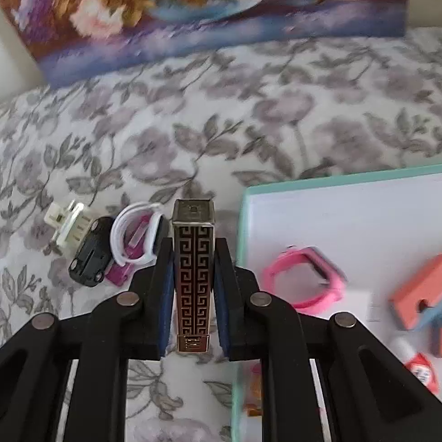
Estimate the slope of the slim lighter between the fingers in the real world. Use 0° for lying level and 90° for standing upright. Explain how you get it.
Ends: upper 193,199; lower 195,353
Axis, lower to upper (right, down, forward): [0.02, -0.90, -0.44]
Up: [-0.19, -0.30, -0.93]
Result: 43°
